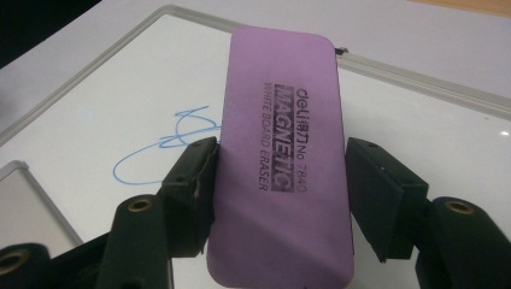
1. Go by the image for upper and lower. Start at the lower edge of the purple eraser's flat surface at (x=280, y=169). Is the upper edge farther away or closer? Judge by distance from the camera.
Farther away
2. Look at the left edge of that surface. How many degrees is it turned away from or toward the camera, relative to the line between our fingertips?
Toward the camera by 1 degree
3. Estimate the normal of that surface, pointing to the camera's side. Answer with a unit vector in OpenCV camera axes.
(0.03, -0.33, -0.94)
